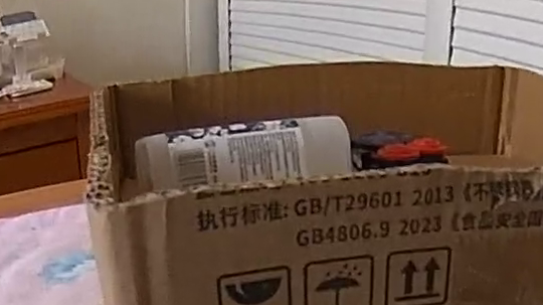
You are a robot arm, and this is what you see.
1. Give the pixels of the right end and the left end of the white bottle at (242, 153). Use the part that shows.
(350, 143) and (134, 169)
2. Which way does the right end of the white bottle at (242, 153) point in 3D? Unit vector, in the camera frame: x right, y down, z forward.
(0.96, -0.10, 0.26)
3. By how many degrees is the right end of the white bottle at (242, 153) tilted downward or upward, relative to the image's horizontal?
Upward by 7 degrees
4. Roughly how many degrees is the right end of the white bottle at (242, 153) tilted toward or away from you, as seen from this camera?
Away from me by 13 degrees
